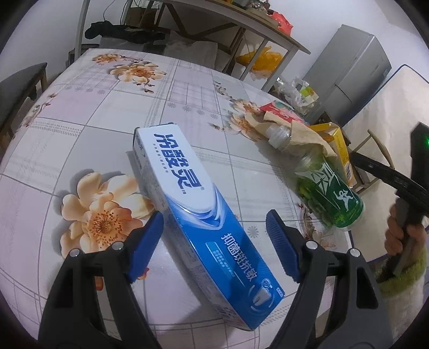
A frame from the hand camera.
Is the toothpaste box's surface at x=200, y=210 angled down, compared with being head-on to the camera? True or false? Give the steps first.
Normal (right, down, forward): [0.38, -0.57, -0.73]
Result: False.
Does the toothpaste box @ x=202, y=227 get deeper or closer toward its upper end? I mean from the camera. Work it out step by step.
Ends: upper x=146, y=124; lower x=269, y=320
Axis, lower to upper (right, down, forward): [-0.53, -0.77, 0.35]
Result: Deeper.
